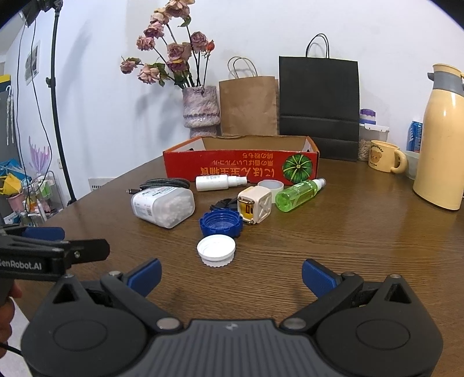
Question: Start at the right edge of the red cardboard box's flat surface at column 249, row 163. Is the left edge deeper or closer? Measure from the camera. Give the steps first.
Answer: Normal (right, down, forward): (-0.23, 0.40, -0.88)
Result: Deeper.

